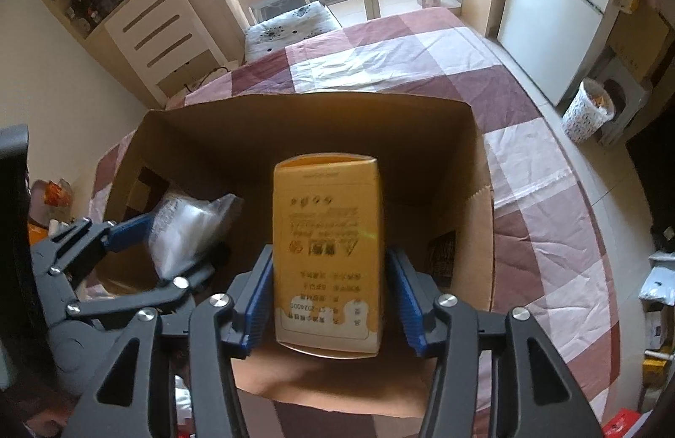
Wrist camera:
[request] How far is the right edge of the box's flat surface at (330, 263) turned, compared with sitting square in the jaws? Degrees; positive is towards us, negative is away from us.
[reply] 14
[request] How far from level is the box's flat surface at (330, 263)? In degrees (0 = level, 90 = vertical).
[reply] 13 degrees
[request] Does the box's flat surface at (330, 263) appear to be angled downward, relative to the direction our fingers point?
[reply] no
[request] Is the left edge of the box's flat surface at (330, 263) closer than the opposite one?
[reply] no
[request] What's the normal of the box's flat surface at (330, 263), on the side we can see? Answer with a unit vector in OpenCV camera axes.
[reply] (-0.22, -0.02, -0.97)
